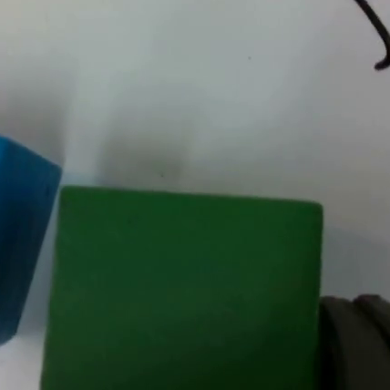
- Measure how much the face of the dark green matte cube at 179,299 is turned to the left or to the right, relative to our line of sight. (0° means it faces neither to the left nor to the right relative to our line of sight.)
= to the right by 1 degree
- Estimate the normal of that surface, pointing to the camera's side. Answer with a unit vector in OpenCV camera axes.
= [0.04, -0.23, -0.97]
